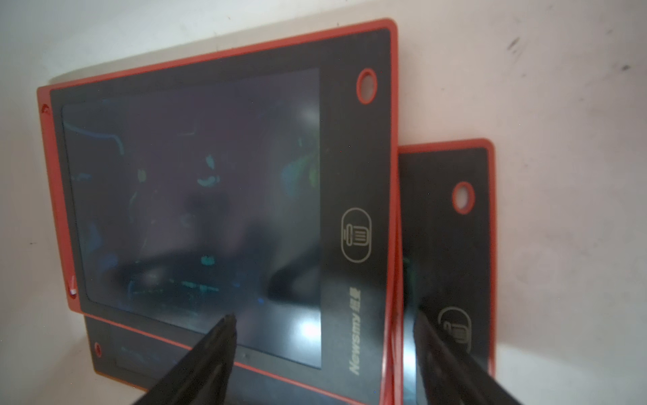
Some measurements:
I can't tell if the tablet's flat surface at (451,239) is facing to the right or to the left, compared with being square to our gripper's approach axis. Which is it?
Left

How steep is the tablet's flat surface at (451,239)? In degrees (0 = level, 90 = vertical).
1°

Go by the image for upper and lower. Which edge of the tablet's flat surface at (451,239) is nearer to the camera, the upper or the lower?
Upper

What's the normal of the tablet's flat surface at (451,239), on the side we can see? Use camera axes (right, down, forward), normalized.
x=-0.29, y=0.12, z=-0.95

